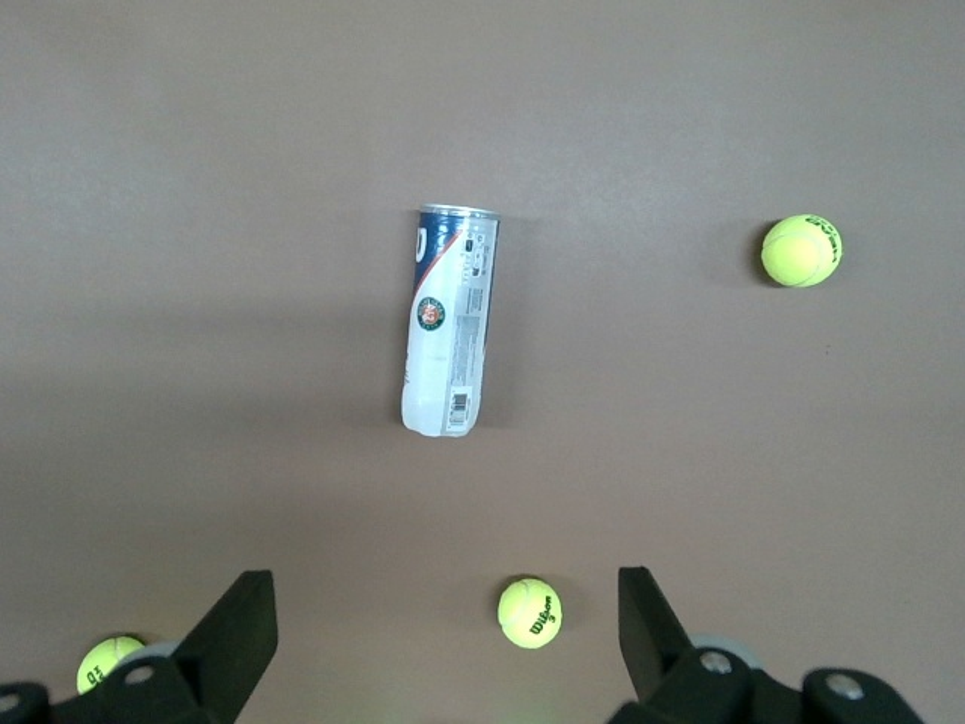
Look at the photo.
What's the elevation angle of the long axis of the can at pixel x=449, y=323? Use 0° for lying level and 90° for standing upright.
1°.

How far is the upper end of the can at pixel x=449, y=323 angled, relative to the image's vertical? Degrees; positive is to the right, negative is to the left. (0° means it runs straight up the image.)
6

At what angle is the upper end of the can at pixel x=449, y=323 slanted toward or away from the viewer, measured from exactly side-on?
Toward by 10°.

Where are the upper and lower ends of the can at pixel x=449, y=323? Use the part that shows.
x=460, y=206 and x=438, y=437

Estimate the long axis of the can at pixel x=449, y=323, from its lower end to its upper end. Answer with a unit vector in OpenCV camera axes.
(0.11, -0.97, -0.22)

